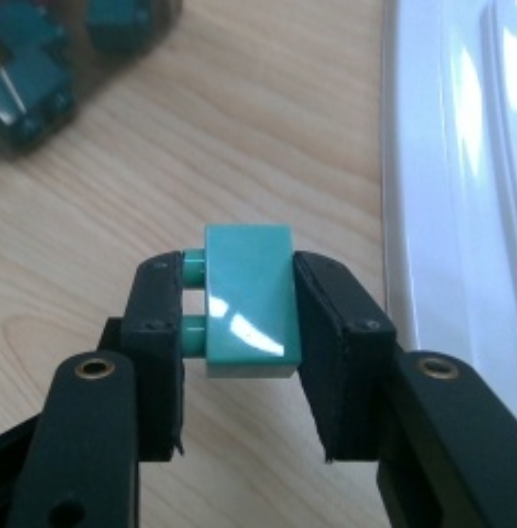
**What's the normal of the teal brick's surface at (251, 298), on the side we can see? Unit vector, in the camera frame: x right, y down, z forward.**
[0.12, -0.47, -0.87]

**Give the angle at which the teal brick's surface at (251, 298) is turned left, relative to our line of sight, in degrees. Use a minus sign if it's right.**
-7

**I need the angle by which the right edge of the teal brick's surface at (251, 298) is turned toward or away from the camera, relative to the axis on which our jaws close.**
0°.

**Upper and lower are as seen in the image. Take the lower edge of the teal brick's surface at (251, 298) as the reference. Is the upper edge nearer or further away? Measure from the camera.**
Further away.

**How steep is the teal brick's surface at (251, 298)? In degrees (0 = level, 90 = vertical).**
6°.

